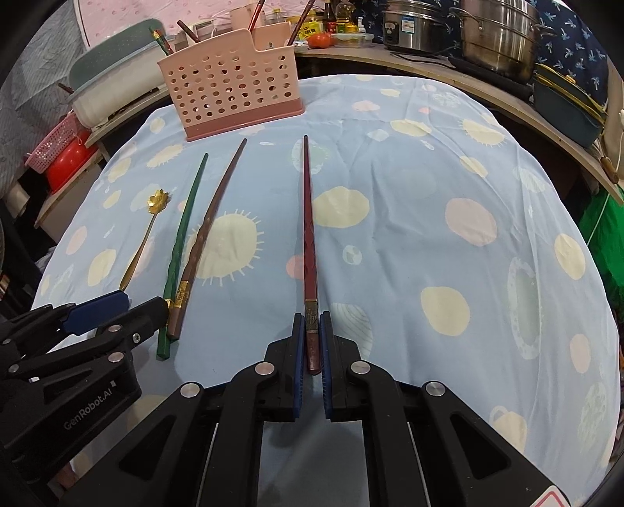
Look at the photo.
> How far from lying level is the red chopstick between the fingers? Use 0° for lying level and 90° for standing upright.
3°
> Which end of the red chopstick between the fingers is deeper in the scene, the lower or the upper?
the upper end
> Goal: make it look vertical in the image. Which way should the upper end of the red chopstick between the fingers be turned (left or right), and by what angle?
turn it 2° right
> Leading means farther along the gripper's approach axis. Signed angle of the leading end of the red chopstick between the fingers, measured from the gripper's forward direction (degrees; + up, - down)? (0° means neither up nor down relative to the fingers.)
38
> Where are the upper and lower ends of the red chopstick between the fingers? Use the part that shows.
(305, 135) and (313, 374)
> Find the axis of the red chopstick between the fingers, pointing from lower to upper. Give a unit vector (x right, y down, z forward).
(-0.03, -0.77, 0.63)
